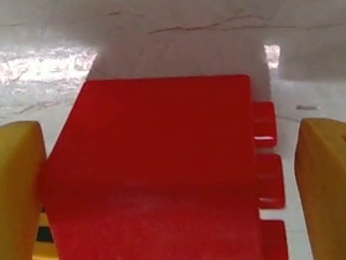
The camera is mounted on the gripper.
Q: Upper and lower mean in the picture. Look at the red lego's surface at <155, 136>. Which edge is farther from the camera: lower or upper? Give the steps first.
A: Normal (right, down, forward): (-0.10, -0.76, -0.64)
Result: The upper edge.
